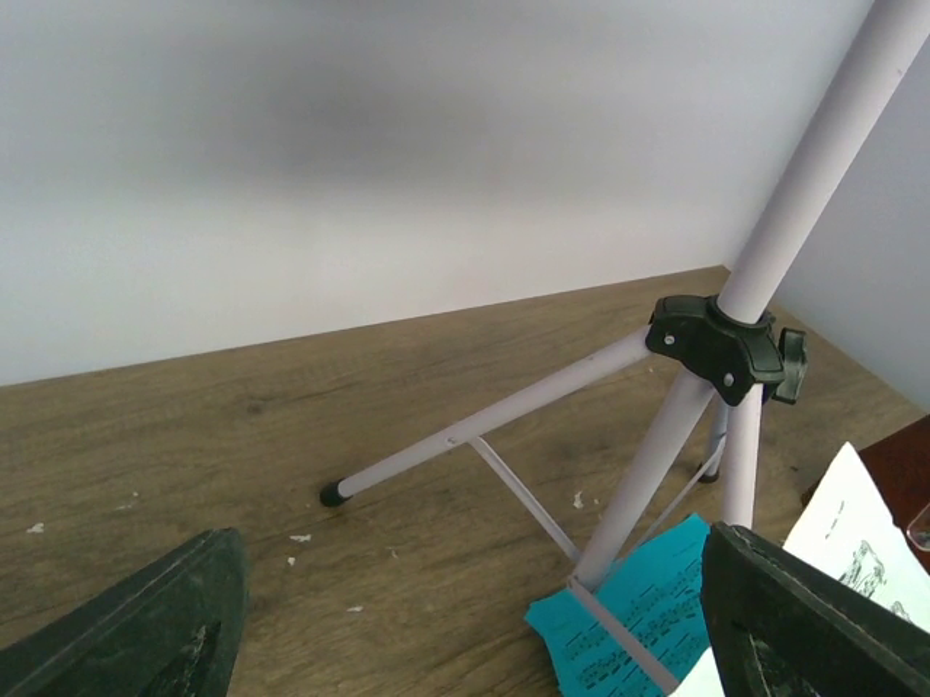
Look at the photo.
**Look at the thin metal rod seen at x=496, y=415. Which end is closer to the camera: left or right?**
Right

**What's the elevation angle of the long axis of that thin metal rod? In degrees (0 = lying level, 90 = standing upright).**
54 deg

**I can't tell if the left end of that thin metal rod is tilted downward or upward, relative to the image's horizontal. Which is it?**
Down

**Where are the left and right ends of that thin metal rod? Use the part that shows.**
x=338, y=491 and x=653, y=339

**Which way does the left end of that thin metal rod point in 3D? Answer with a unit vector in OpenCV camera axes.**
(-0.66, 0.41, 0.63)

